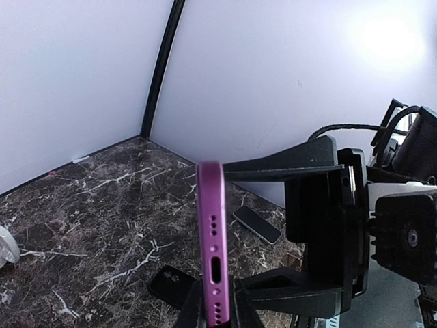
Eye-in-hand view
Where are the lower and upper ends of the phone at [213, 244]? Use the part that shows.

[219, 326] and [209, 161]

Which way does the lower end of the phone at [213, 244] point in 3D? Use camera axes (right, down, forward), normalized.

[0.06, 0.99, -0.16]

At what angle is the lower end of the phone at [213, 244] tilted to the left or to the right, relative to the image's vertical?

4° right

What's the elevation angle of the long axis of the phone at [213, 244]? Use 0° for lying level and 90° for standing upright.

47°

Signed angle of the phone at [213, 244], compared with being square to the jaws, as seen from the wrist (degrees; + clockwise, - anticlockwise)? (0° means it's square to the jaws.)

-3

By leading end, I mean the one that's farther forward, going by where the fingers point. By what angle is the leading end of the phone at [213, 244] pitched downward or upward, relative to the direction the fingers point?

57° up

